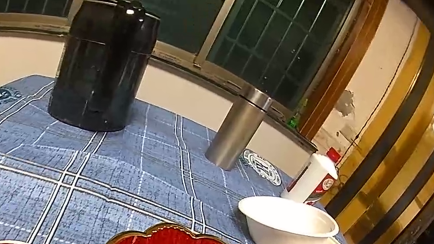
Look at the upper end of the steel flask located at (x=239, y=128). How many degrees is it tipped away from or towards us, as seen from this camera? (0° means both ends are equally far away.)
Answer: towards by 8°
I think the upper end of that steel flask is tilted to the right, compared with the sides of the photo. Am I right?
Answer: yep
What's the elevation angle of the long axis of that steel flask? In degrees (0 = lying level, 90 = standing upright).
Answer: 88°
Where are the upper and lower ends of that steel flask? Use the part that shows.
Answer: (x=261, y=90) and (x=216, y=166)
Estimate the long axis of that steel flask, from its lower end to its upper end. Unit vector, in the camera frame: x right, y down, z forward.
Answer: [0.48, -0.86, -0.15]
